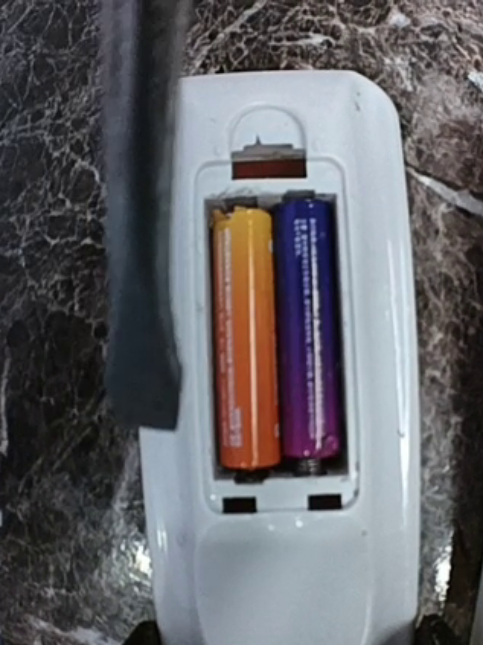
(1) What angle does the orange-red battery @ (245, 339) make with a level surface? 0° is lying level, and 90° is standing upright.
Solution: 1°
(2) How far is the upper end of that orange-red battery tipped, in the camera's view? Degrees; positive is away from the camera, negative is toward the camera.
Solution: 6
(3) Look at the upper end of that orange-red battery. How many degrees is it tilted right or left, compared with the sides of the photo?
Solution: left by 2°
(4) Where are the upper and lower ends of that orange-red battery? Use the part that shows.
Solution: (242, 207) and (250, 470)
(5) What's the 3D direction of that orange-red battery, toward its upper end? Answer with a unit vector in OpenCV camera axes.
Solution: x=-0.03, y=-0.99, z=0.14
